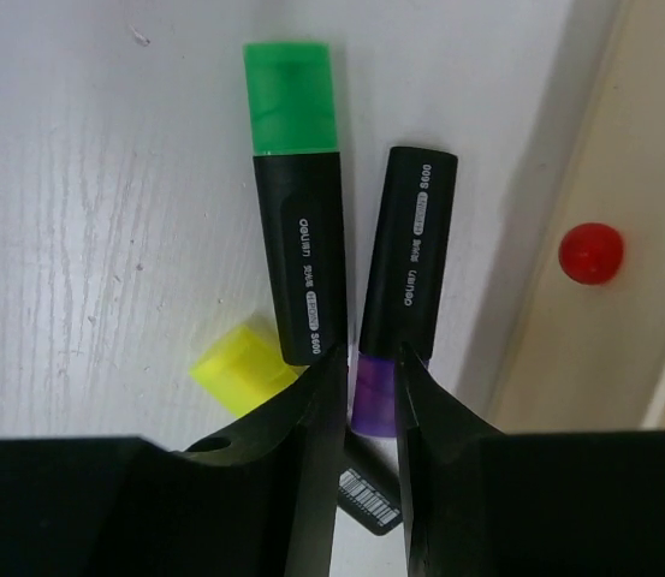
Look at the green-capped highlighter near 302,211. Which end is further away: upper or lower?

Lower

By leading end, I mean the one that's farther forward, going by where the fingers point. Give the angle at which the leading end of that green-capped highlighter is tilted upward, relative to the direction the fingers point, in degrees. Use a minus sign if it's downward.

58

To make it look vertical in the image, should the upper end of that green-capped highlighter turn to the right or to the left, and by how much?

Turn it right by 5 degrees

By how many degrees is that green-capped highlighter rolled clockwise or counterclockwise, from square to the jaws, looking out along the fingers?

CCW by 1 degree

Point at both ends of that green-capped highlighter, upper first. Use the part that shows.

288,42 and 315,363

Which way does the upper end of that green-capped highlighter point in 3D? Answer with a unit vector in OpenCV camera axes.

(-0.07, -0.95, -0.30)

